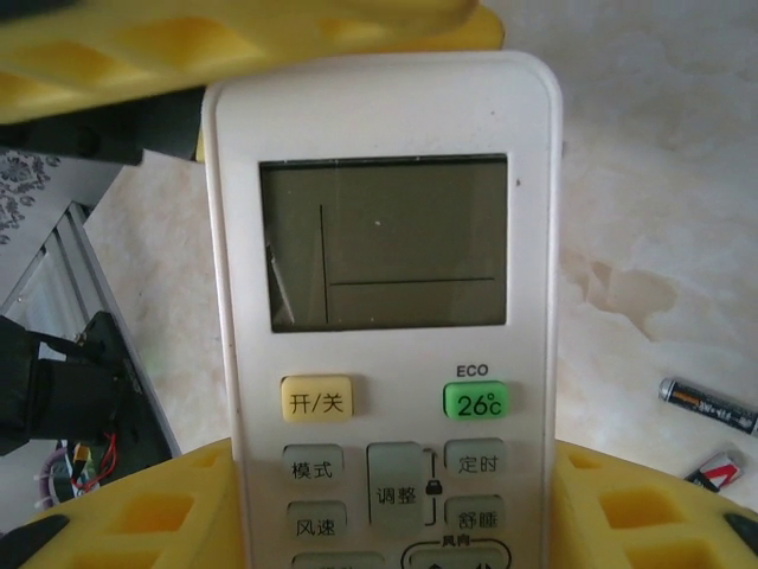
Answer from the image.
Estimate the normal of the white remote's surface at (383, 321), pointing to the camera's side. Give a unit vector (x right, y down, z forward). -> (-0.02, 0.13, -0.99)
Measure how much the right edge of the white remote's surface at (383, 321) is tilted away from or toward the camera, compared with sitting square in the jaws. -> toward by 1°
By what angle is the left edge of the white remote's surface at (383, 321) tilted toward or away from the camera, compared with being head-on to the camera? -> away by 1°
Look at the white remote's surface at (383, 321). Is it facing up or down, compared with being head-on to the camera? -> down
